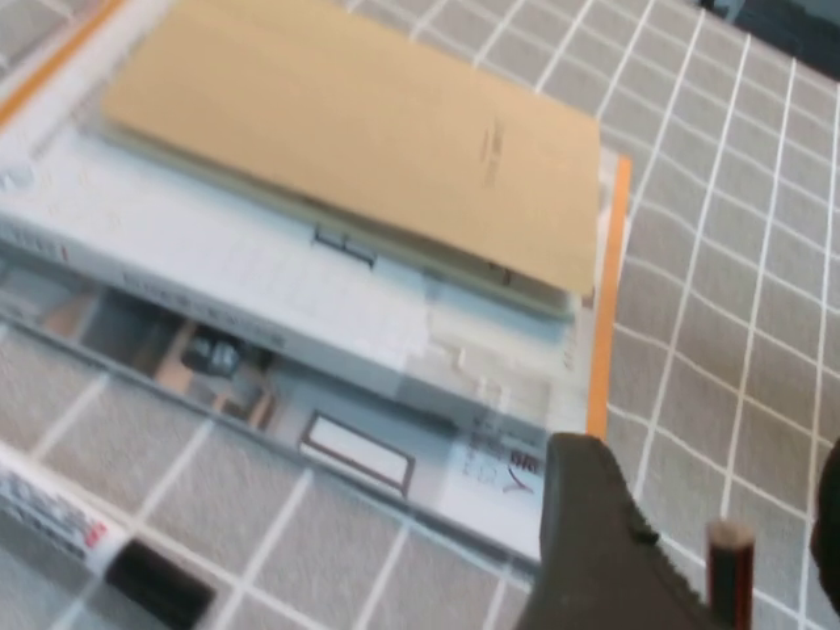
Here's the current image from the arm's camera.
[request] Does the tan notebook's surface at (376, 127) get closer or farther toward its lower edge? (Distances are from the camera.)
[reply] closer
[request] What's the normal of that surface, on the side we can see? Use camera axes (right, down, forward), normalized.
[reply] (0.31, -0.60, -0.74)
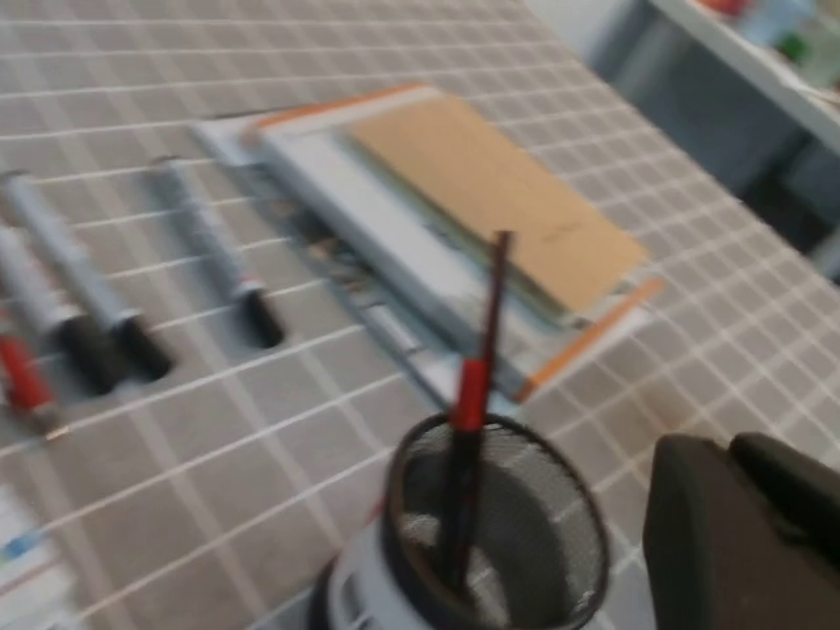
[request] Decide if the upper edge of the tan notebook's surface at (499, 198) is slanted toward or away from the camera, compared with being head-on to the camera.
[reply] away from the camera
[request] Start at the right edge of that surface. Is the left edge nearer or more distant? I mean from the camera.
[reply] nearer
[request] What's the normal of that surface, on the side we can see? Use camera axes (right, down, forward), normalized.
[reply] (0.39, -0.67, -0.63)
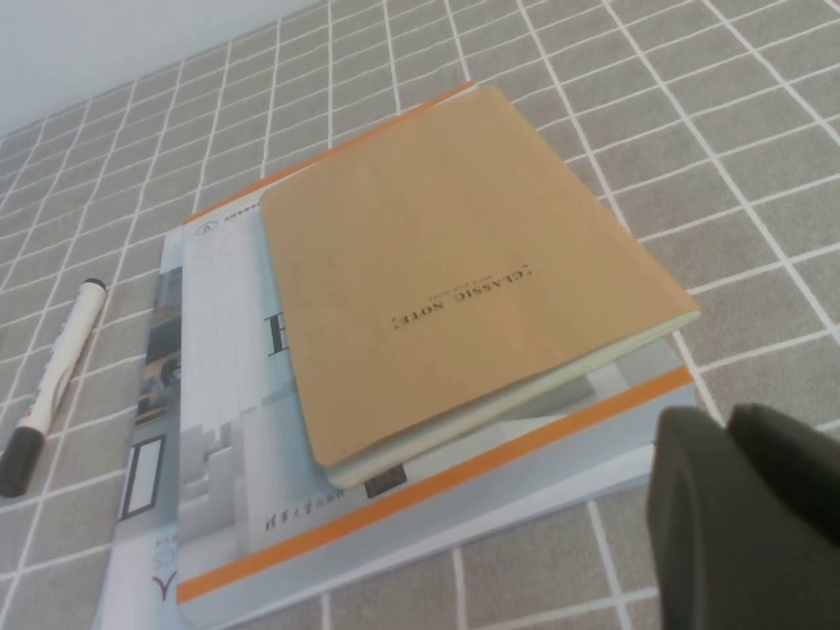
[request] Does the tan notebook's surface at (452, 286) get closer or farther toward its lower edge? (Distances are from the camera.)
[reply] closer
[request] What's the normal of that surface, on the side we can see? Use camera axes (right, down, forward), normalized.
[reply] (-0.37, -0.70, -0.61)
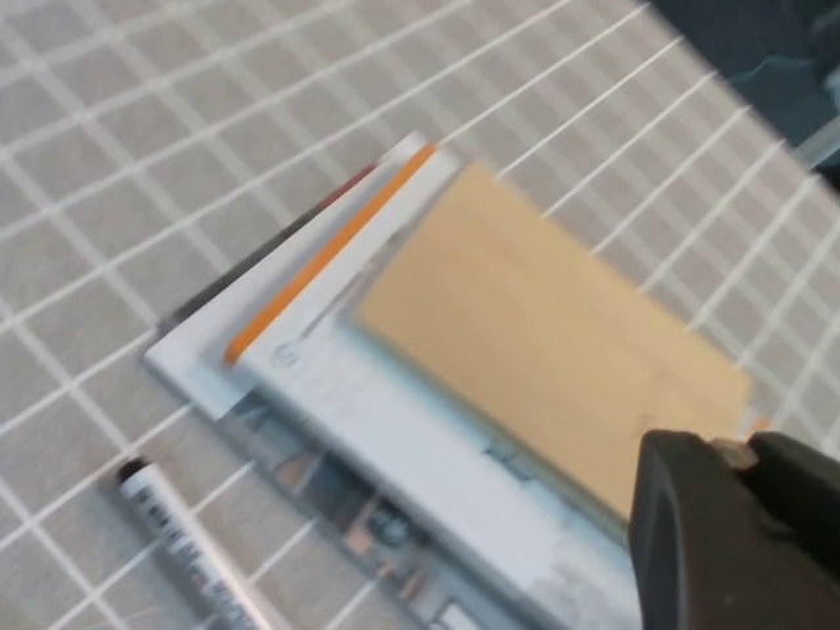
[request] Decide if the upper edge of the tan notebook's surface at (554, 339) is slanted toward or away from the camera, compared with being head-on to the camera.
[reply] away from the camera
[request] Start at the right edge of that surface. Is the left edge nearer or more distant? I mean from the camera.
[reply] nearer
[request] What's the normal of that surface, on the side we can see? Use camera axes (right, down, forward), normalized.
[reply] (0.38, -0.45, -0.81)
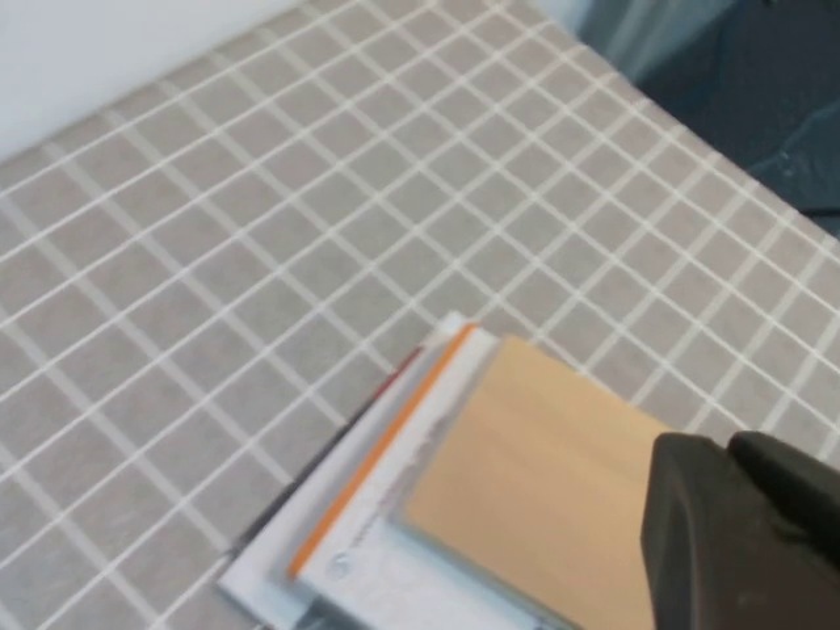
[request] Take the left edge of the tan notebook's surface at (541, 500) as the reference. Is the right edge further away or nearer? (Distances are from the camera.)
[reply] further away
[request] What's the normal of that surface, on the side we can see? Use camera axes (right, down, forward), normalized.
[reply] (0.18, -0.52, -0.83)
